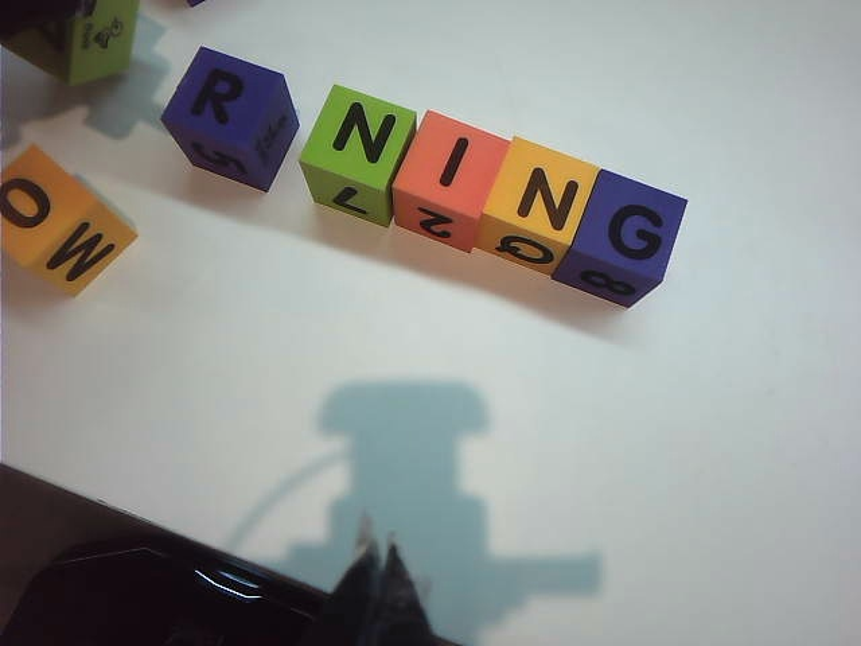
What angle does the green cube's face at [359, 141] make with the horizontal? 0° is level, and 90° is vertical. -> 0 degrees
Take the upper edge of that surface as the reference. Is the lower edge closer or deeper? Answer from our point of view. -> closer
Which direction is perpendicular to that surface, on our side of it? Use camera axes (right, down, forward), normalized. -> (0.03, -0.24, -0.97)
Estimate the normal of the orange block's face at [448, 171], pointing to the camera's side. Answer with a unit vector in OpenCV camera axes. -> (0.04, -0.24, -0.97)
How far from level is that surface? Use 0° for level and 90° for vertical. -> 0 degrees
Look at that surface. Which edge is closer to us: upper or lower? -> the lower edge
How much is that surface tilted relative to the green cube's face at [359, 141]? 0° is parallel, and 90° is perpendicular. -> 1 degree
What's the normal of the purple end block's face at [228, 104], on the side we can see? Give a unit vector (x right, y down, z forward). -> (0.03, -0.24, -0.97)
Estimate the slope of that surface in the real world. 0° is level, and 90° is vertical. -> 0 degrees
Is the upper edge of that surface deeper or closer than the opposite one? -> deeper
